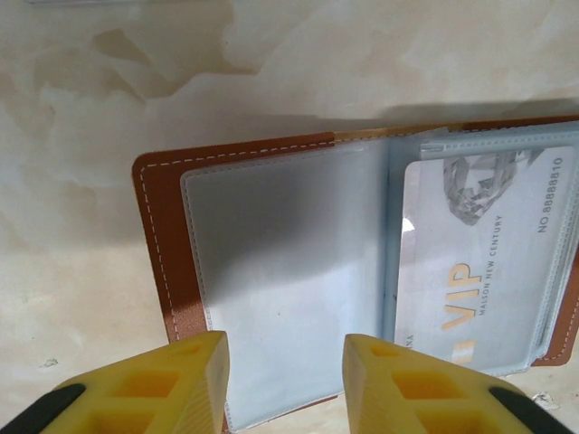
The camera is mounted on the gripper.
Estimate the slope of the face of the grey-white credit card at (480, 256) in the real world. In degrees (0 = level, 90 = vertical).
1 degree.
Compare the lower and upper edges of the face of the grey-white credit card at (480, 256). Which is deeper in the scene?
Lower.
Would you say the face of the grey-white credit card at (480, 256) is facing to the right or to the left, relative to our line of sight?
Right.
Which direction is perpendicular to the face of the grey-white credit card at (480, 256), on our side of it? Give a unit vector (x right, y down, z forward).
x=0.10, y=0.36, z=-0.93
